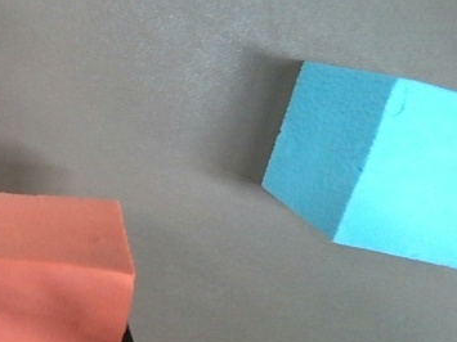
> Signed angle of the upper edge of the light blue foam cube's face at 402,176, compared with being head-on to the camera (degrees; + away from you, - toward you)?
-20
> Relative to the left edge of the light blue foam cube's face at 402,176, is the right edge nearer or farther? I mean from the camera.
Farther
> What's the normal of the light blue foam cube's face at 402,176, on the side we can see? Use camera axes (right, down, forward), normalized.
x=0.33, y=0.28, z=-0.90
